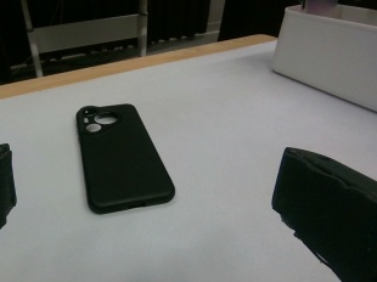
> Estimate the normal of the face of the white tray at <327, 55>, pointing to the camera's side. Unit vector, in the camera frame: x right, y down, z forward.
[-0.77, 0.34, -0.54]
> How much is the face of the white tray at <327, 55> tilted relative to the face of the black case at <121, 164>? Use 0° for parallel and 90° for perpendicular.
87°
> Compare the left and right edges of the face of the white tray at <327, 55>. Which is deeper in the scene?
Left
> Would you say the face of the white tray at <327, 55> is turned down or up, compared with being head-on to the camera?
Down
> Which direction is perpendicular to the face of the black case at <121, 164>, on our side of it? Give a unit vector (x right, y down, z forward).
[0.14, -0.79, -0.60]
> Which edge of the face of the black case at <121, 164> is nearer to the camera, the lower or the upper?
Lower
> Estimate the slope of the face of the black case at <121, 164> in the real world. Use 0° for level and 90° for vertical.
0°
